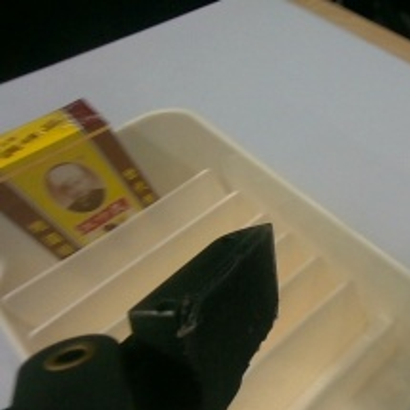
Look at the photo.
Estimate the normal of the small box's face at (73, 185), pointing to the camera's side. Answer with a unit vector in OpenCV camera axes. x=0.50, y=0.52, z=-0.69
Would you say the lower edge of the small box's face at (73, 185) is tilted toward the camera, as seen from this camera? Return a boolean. False
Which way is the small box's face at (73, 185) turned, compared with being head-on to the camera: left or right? Right
